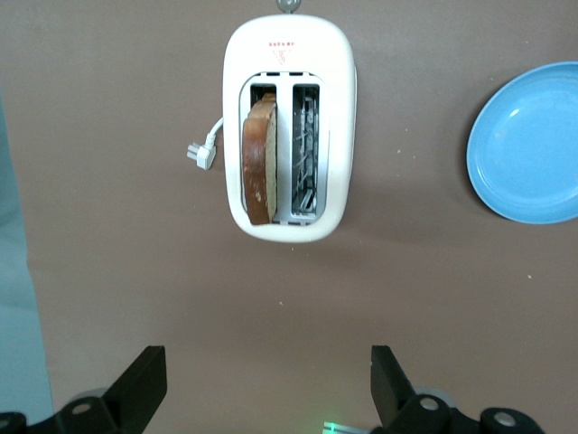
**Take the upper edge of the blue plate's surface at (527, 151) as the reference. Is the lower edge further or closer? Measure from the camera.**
further

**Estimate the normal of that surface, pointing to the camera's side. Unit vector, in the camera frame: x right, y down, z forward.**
(-0.15, 0.30, -0.94)

